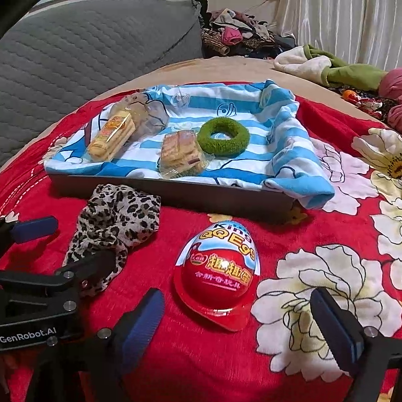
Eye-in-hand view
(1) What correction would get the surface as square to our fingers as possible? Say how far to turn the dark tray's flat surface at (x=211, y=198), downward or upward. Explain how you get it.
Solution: Normal (right, down, forward): x=-0.27, y=0.60, z=-0.75
Fingers: x=0.18, y=-0.10, z=0.98
Result: turn it 32 degrees up
